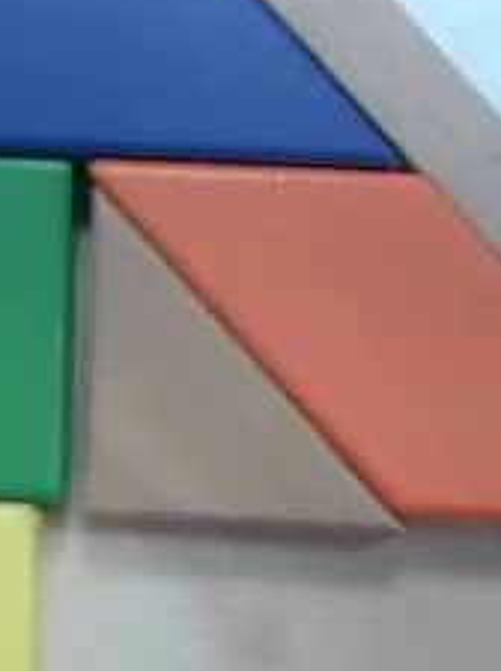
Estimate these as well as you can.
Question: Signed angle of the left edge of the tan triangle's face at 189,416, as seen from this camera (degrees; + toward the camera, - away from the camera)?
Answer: 3

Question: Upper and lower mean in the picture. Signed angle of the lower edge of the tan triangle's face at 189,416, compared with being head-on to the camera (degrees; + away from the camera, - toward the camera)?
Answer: -3

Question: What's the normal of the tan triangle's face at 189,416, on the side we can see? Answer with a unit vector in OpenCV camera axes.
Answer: (0.10, -0.11, -0.99)

